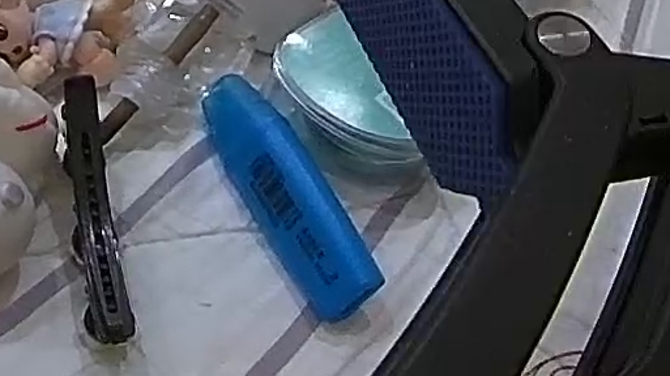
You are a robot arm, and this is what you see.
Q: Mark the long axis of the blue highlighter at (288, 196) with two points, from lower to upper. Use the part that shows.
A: (358, 309) and (217, 80)
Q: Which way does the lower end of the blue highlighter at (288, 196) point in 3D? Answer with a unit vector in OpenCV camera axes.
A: x=0.50, y=0.75, z=-0.43
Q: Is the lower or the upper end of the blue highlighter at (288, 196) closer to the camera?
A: lower
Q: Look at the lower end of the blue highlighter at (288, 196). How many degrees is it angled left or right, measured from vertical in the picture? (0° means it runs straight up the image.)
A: right by 32 degrees
